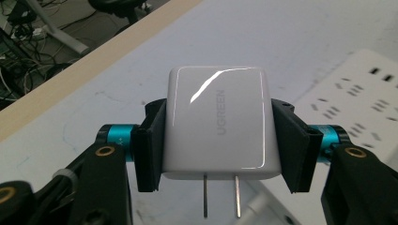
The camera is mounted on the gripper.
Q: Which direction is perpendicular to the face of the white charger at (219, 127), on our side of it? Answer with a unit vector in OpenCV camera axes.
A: x=-0.07, y=-0.38, z=-0.92
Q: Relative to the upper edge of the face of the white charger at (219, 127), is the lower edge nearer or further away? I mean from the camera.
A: Nearer.
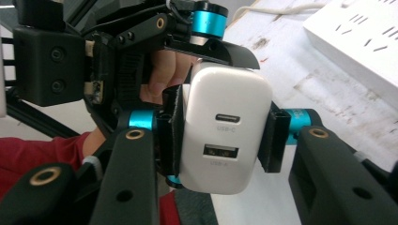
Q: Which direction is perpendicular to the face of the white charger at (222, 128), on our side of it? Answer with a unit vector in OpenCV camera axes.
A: x=0.02, y=0.30, z=-0.95
